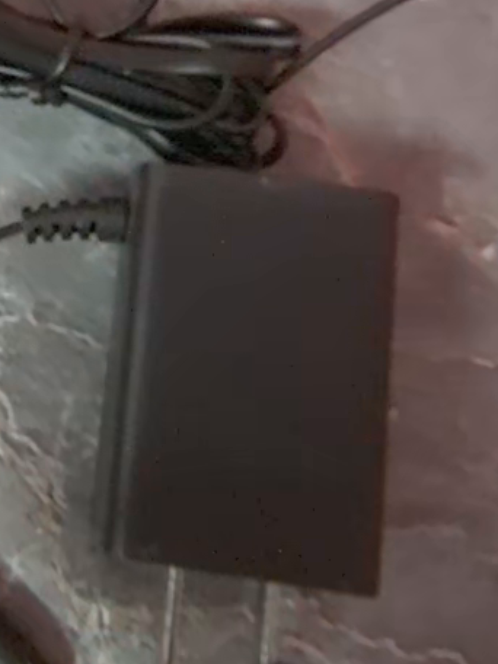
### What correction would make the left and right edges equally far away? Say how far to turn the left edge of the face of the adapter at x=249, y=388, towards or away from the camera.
Turn it 13 deg away from the camera.

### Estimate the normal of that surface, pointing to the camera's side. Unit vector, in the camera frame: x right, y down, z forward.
[0.22, -0.04, -0.97]

